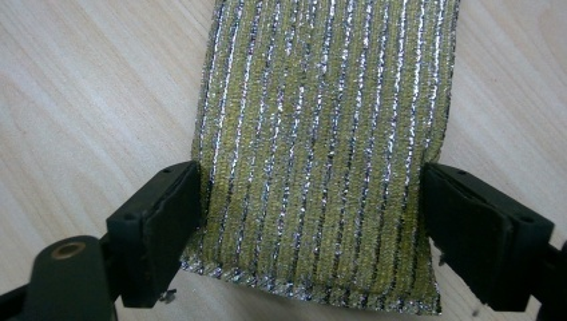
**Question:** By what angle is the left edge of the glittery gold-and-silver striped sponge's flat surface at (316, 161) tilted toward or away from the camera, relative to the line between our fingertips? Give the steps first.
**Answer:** Normal (right, down, forward): (-0.05, -0.09, -0.99)
Line between the fingertips: (1.00, 0.01, 0.01)
Result: Away by 3 degrees.

